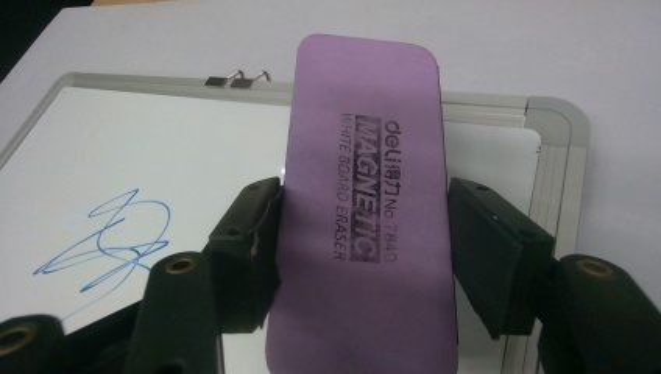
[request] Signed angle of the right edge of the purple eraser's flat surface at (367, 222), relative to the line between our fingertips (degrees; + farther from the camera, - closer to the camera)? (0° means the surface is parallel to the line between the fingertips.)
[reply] -1
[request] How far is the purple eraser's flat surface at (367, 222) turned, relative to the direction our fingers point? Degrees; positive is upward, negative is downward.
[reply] 35
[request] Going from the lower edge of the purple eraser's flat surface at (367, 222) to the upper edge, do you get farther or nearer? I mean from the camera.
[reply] Farther.
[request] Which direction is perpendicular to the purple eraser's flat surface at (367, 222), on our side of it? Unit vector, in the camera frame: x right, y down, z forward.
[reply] (-0.01, -0.29, -0.96)
